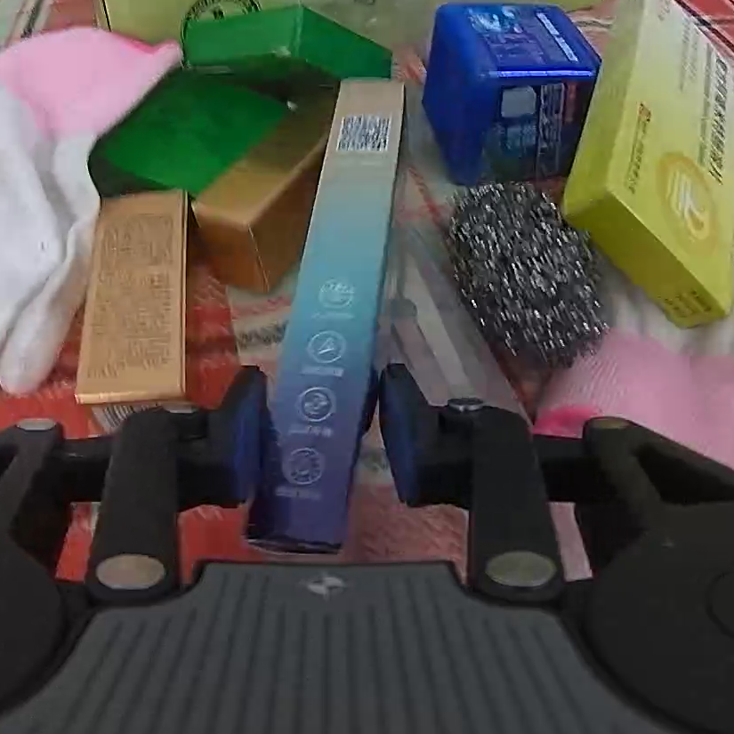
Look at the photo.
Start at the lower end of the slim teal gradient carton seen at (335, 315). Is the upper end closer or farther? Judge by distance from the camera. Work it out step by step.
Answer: Ends: upper (376, 78); lower (291, 551)
Axis, lower to upper (right, down, forward): [0.12, -0.87, 0.47]
Result: Farther
